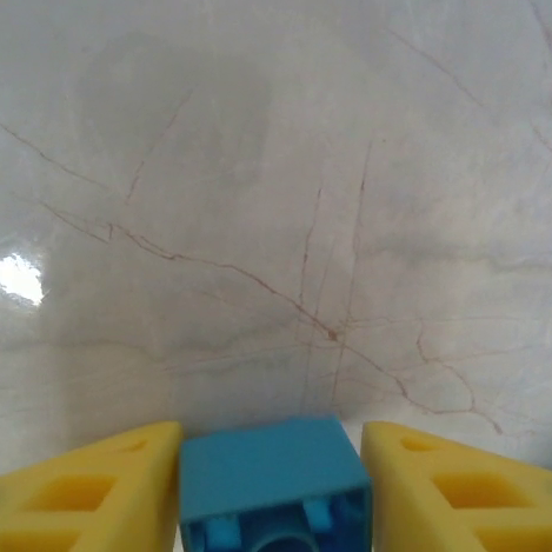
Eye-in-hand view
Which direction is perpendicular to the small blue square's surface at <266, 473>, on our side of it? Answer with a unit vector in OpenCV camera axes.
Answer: x=-0.03, y=-0.96, z=-0.26
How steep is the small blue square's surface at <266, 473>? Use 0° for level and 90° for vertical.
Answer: 87°
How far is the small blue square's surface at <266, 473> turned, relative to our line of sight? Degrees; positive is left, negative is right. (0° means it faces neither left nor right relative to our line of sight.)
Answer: 4
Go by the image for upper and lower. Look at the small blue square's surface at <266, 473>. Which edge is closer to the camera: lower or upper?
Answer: lower
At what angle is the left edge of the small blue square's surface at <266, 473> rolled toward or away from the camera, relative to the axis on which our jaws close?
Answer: away by 2°
